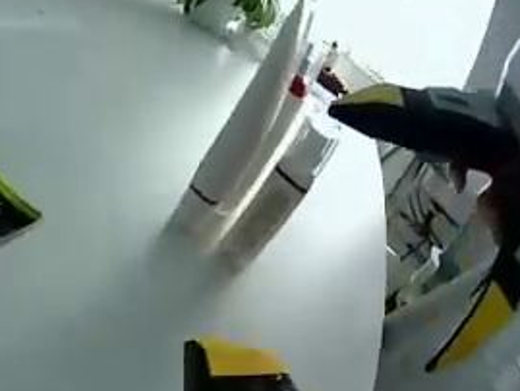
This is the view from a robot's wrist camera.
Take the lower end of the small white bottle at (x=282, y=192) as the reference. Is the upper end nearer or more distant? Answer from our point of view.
Nearer
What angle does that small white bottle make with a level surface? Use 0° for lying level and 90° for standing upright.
87 deg
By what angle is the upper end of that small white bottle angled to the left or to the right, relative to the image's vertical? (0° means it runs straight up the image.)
Right by 36 deg
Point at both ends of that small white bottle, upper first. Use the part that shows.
(x=329, y=120) and (x=228, y=259)
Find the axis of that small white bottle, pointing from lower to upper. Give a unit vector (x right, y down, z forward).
[0.59, -0.74, -0.34]
